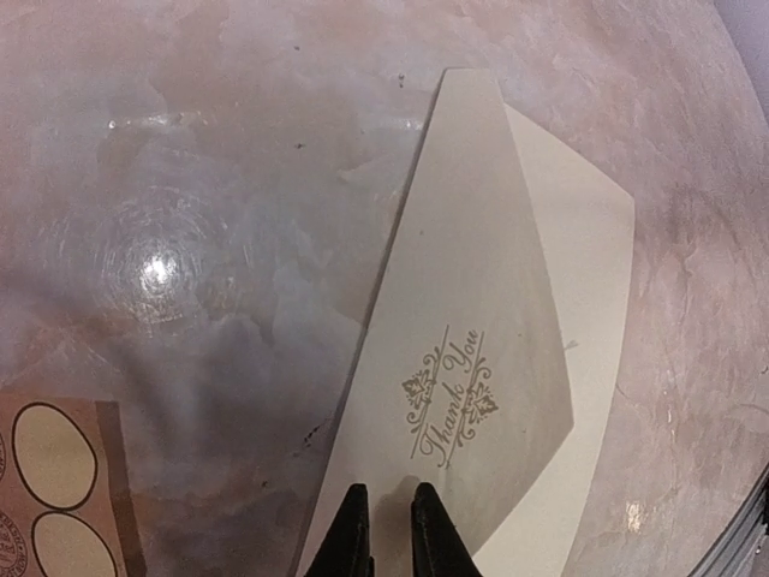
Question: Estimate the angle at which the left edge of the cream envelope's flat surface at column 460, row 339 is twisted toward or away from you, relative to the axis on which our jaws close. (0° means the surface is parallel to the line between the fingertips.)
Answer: 23° toward me

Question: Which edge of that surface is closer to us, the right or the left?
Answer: the left edge

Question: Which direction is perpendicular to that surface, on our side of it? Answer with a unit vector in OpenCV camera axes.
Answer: [0.38, -0.11, -0.92]

